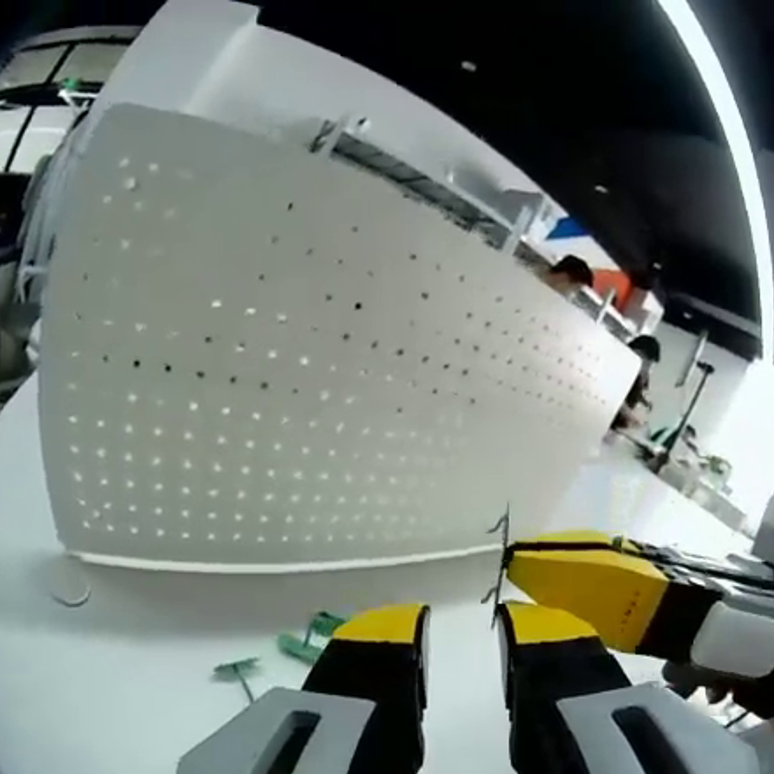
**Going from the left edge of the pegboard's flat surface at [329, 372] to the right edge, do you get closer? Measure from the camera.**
no

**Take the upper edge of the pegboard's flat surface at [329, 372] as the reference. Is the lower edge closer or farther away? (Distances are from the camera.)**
farther away

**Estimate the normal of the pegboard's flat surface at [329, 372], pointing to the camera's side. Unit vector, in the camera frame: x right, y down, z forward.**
x=0.41, y=0.40, z=-0.82

